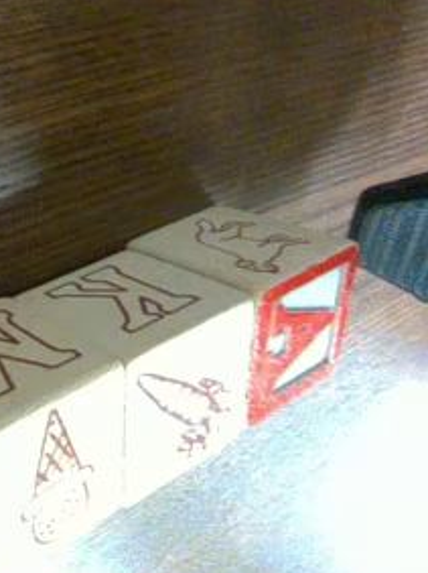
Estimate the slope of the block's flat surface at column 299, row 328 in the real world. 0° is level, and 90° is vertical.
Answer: 2°
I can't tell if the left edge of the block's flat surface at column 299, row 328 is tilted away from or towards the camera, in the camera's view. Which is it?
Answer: Towards the camera
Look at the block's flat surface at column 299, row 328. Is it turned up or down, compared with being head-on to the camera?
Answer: Down
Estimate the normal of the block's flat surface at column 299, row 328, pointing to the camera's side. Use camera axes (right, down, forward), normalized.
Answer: x=0.79, y=0.30, z=-0.54
